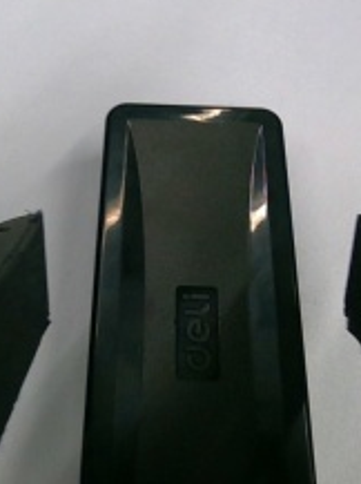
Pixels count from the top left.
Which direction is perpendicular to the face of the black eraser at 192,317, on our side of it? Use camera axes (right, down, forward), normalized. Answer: x=0.07, y=-0.33, z=-0.94
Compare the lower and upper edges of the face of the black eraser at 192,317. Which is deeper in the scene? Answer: Upper
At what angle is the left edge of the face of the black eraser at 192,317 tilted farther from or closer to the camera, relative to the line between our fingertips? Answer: Closer by 1°
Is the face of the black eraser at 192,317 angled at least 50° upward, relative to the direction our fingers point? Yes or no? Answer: No
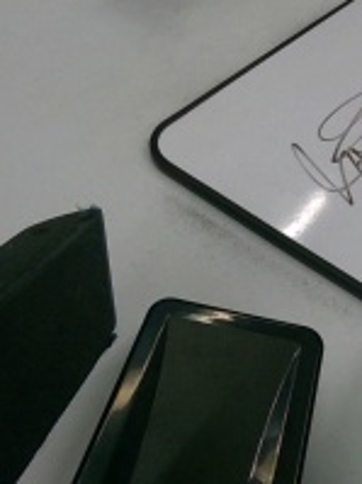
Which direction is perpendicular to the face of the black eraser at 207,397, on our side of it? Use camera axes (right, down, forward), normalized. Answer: x=-0.06, y=-0.59, z=-0.81
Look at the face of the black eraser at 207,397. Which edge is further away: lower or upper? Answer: Upper
